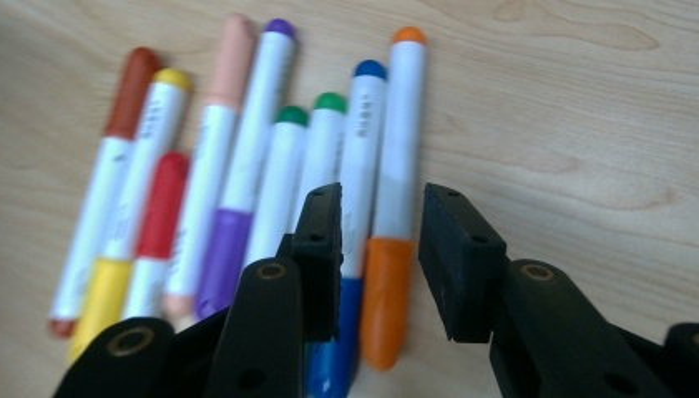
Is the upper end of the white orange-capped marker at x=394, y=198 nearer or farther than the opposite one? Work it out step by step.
Ends: upper x=412, y=27; lower x=376, y=368
Axis, lower to upper (right, down, forward): [0.12, -0.98, 0.17]
Result: farther
